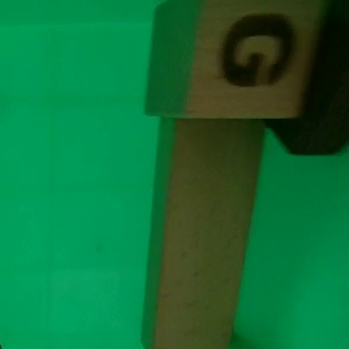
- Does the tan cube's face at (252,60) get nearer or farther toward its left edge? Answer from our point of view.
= Nearer.
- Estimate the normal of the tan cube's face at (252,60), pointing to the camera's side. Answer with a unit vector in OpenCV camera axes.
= [0.35, 0.30, -0.89]
